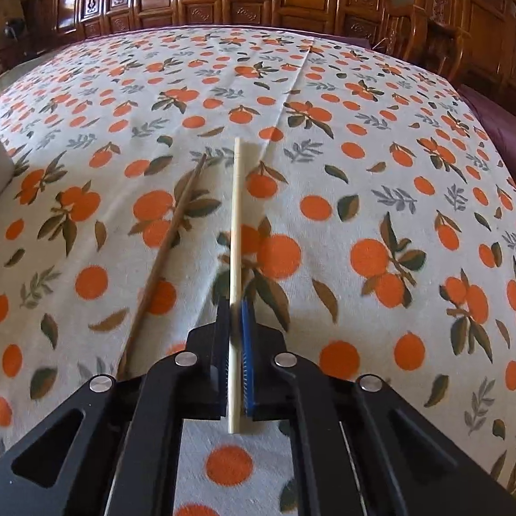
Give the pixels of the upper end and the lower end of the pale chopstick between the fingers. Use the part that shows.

column 237, row 137 and column 234, row 433

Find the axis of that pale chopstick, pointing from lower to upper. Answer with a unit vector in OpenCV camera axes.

(-0.03, -0.86, 0.50)

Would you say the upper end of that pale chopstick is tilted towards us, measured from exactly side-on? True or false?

false

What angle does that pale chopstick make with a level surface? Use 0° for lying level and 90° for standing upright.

0 deg

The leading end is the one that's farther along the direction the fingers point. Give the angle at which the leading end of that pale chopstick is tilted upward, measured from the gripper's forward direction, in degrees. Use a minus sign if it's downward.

41

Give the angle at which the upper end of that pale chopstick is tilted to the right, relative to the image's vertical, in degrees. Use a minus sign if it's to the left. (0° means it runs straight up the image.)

1

